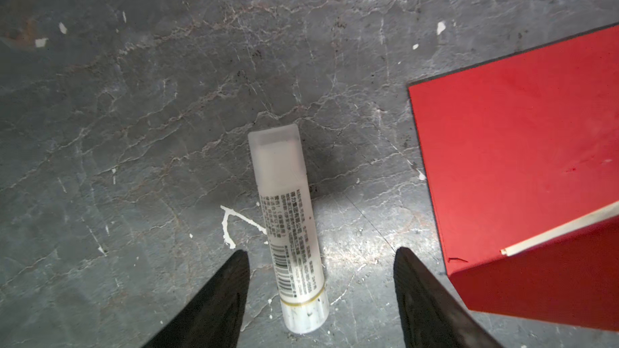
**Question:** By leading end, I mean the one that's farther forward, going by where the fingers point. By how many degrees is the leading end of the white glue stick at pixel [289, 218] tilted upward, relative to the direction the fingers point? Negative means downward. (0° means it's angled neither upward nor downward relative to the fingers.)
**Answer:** 70

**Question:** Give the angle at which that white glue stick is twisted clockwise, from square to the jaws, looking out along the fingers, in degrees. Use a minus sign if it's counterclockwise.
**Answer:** -10

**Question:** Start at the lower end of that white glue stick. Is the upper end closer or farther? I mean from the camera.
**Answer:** closer

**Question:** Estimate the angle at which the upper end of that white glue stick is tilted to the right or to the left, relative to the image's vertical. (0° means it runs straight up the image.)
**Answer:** 10 degrees left

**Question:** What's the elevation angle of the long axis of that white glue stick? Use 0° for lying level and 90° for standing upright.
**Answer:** 0 degrees

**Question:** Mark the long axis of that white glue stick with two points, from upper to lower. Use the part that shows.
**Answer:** [273, 127] and [309, 331]

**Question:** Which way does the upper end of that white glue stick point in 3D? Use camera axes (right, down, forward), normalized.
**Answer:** [-0.17, -0.95, -0.25]

